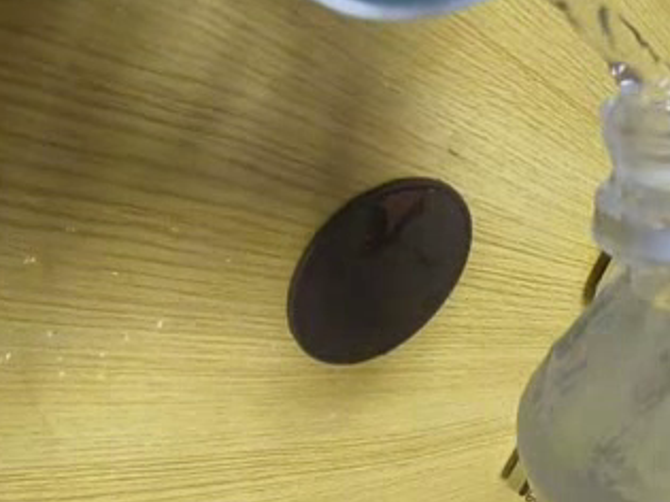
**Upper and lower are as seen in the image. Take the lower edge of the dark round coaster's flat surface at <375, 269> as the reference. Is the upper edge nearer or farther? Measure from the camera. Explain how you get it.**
Normal (right, down, forward): x=0.53, y=0.52, z=-0.67
Result: Nearer.

